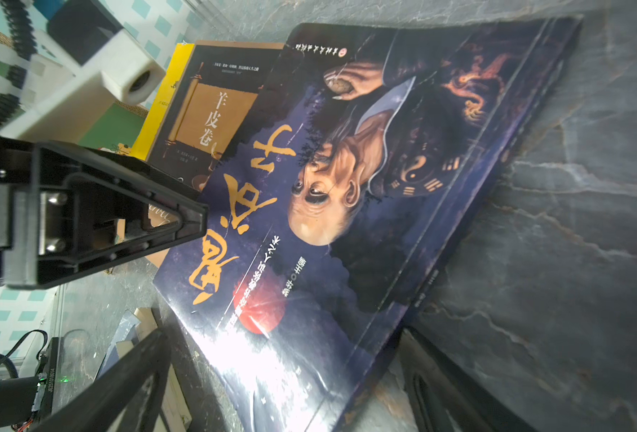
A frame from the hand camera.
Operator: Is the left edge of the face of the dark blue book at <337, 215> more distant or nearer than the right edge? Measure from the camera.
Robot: More distant
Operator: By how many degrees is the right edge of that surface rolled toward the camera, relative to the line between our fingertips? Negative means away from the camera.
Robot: 32
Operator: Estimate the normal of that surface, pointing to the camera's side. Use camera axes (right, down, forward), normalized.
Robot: [-0.43, -0.27, -0.86]
